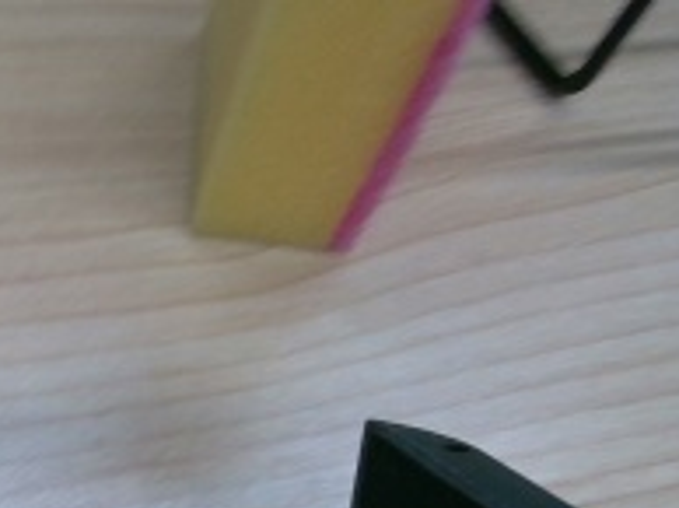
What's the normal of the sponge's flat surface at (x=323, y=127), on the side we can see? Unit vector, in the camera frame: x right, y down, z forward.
x=0.08, y=0.72, z=-0.69
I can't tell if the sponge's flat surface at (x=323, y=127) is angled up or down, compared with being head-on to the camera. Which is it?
down
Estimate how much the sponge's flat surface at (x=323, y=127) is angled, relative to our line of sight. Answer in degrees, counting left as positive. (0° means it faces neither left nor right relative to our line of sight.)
-6
